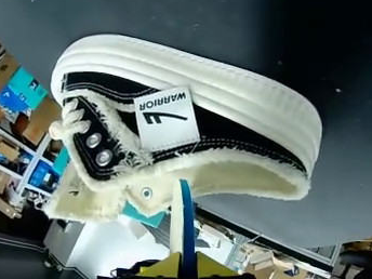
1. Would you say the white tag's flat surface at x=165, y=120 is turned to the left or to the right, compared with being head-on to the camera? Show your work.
Normal (right, down, forward): [-0.09, -0.14, -0.99]
Result: left
